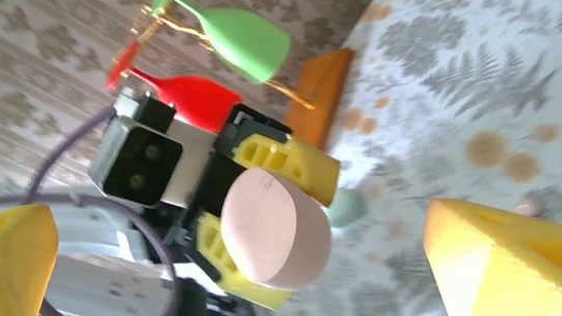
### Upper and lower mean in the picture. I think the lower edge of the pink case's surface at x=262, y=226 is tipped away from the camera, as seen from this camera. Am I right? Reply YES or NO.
NO

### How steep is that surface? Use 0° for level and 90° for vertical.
6°

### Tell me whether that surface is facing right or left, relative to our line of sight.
left

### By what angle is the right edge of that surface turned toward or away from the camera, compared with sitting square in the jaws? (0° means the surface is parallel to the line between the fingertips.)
toward the camera by 50°

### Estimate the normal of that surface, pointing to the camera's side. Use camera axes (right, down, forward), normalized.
[-0.72, -0.36, -0.60]

